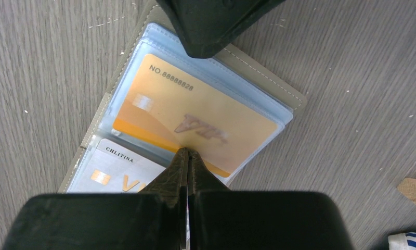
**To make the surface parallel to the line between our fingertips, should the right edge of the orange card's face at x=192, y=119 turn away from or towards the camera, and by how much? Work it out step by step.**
Normal (right, down, forward): (0.10, 0.49, -0.87)
Line between the fingertips: (1.00, 0.00, 0.07)
Result: Turn it towards the camera by 2 degrees

